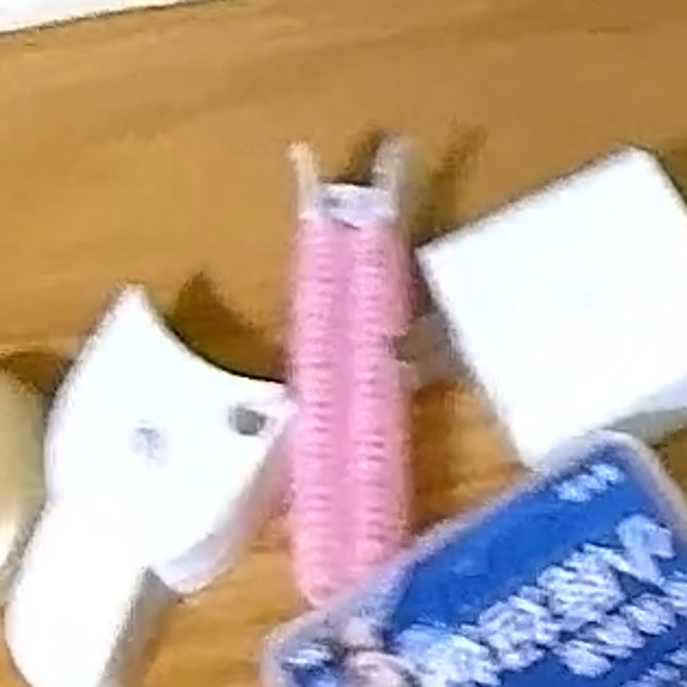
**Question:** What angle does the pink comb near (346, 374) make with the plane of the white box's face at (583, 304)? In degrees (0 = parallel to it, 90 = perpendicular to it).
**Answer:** 1 degree

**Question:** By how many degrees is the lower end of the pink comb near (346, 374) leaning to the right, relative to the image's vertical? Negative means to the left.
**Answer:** -1

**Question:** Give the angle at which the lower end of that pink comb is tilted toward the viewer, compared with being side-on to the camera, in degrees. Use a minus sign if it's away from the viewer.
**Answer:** 27

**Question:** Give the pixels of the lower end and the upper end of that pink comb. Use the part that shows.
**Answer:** (353, 609) and (359, 138)

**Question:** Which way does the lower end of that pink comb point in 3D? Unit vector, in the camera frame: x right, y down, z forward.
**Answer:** (-0.04, 0.89, -0.46)

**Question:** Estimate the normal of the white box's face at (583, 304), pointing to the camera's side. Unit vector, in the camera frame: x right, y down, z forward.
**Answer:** (-0.25, -0.47, -0.85)

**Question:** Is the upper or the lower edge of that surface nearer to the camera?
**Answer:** lower

